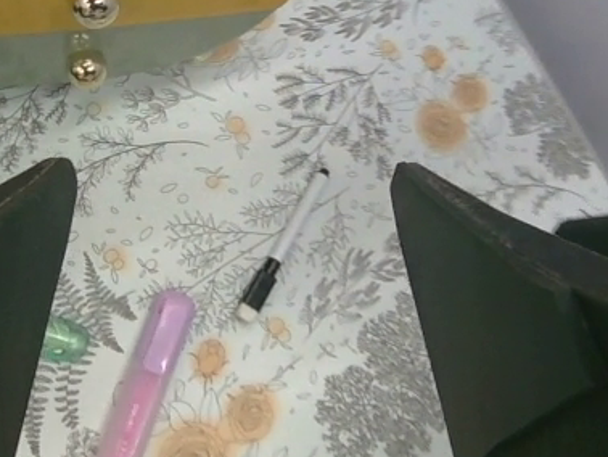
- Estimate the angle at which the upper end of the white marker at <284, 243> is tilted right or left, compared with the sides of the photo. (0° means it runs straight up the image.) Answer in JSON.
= {"direction": "right", "degrees": 29}
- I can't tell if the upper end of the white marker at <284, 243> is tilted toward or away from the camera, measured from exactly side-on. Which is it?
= Away
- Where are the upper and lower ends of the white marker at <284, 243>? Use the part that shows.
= <325, 168> and <241, 320>
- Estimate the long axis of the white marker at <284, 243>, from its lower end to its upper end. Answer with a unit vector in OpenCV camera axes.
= x=0.46, y=-0.82, z=0.35
